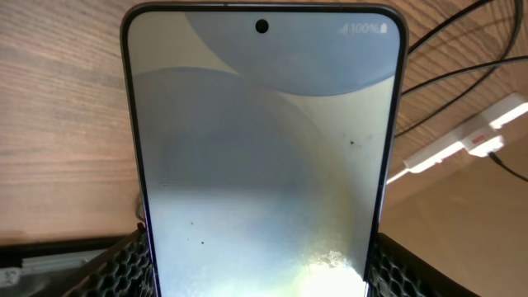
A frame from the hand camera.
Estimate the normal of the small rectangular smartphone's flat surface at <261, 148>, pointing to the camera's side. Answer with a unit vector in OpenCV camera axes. (-0.02, 0.32, -0.95)
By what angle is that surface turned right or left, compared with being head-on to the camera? 2 degrees left
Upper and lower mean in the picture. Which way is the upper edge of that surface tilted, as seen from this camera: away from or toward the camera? Toward
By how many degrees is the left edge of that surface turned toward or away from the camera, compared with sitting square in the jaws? 1 degree away
